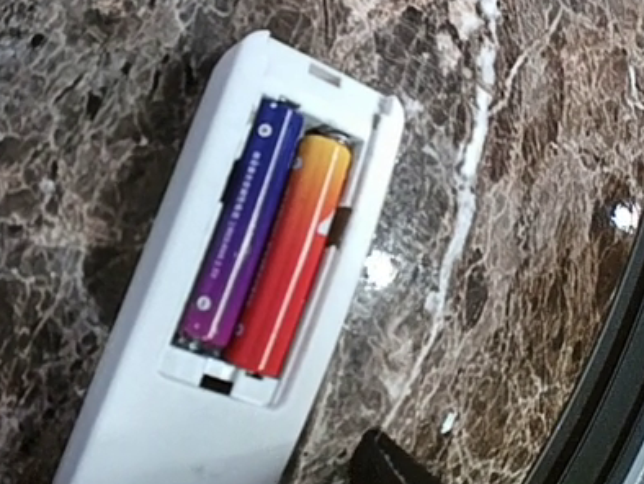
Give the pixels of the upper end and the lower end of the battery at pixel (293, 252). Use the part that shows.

(330, 131) and (252, 373)

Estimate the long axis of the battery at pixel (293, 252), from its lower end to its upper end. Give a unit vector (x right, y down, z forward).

(0.29, -0.95, 0.13)

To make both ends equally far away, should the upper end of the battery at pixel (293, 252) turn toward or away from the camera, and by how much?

Turn it toward the camera by 6 degrees

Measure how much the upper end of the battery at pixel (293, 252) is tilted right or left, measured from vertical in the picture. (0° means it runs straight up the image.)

Right by 18 degrees

